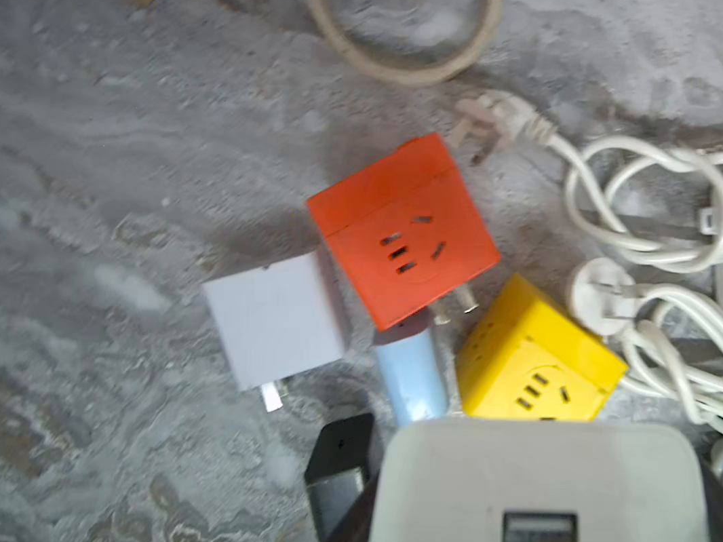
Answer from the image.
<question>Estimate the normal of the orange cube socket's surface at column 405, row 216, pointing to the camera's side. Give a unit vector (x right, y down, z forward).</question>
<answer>(-0.12, 0.22, -0.97)</answer>
